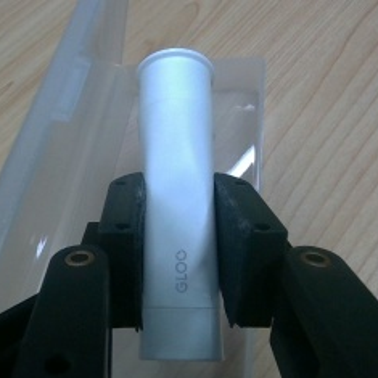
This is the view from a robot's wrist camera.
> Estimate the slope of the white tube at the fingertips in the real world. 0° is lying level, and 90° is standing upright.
14°
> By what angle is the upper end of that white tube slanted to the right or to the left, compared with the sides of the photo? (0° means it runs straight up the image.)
1° left
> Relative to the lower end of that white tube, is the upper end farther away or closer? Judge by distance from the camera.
Farther away
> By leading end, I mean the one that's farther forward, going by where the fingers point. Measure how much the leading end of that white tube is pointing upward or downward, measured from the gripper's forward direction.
56° up
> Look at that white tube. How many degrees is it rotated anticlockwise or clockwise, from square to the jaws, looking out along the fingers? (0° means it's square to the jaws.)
0°
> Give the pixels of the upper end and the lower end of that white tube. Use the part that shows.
(x=175, y=48) and (x=181, y=360)
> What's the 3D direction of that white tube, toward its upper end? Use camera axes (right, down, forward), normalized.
x=-0.03, y=-0.96, z=0.27
